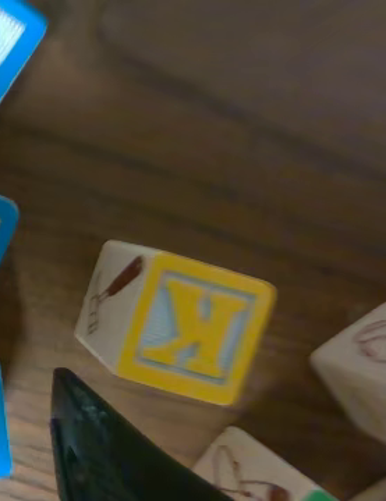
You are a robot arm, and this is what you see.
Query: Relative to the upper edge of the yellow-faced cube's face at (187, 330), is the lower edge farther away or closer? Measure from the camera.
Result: farther away
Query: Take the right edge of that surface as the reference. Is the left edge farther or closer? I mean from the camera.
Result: closer
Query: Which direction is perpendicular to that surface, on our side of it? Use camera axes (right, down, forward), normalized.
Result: (0.49, 0.10, -0.87)
